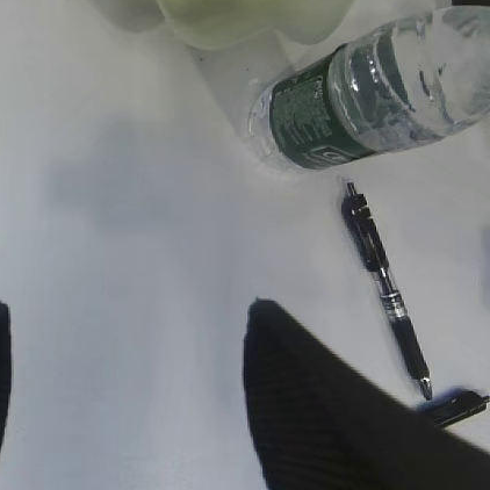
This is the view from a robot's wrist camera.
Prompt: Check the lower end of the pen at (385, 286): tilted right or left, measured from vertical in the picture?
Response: right

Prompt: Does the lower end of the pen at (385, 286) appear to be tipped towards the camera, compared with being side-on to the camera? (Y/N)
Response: N

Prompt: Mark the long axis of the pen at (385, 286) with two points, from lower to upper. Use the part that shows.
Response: (429, 400) and (346, 183)

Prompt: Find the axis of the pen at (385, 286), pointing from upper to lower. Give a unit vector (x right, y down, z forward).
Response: [0.34, 0.92, 0.17]

